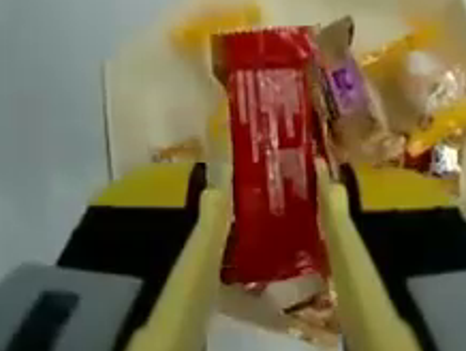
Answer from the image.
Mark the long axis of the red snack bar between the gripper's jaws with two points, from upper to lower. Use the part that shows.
264,29 and 285,280

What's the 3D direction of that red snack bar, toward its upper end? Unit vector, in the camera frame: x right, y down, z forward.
x=-0.06, y=-1.00, z=0.00

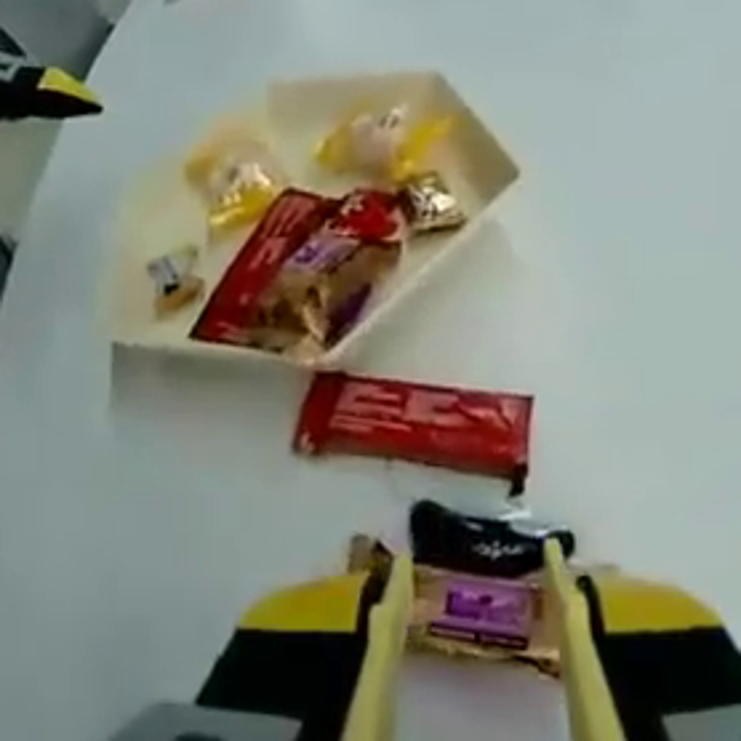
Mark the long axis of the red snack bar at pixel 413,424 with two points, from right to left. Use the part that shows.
529,437 and 298,408

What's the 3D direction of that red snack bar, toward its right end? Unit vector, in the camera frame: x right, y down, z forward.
x=0.92, y=0.10, z=-0.38

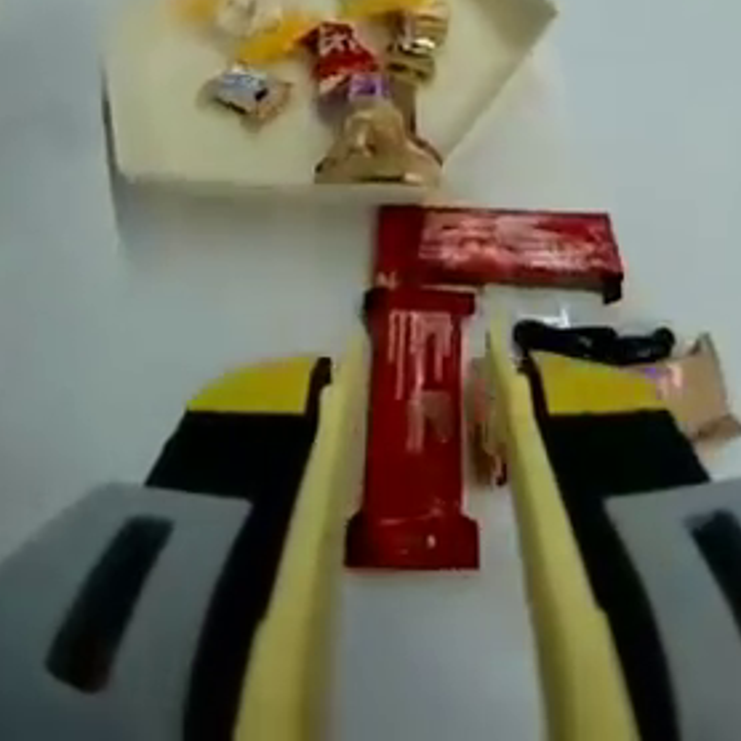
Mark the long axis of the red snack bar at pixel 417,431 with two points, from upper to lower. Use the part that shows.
419,290 and 416,569

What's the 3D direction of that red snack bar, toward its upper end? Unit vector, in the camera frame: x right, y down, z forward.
x=0.05, y=-0.96, z=0.27

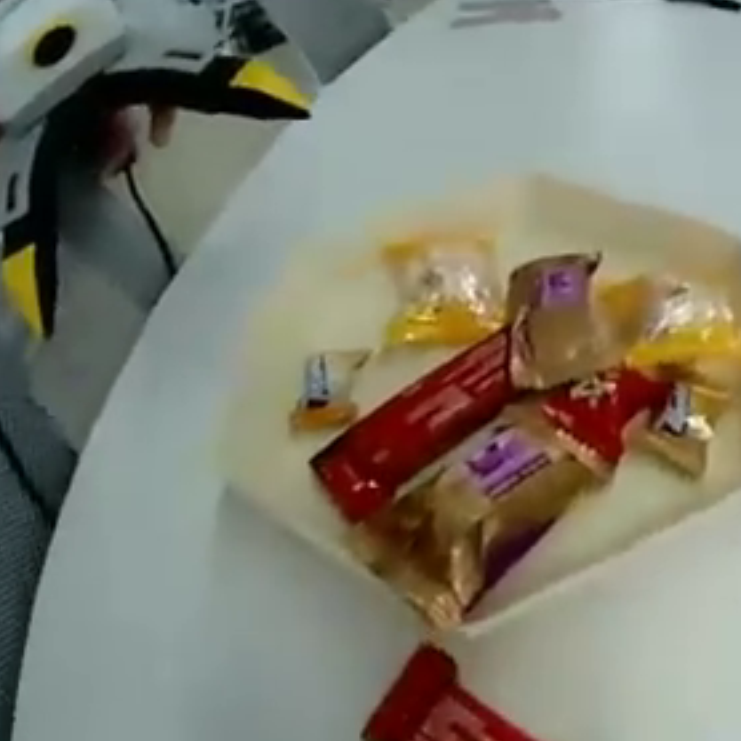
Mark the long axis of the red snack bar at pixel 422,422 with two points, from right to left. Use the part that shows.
521,352 and 327,496

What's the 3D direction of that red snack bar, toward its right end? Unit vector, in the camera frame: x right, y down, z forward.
x=0.81, y=-0.58, z=0.11

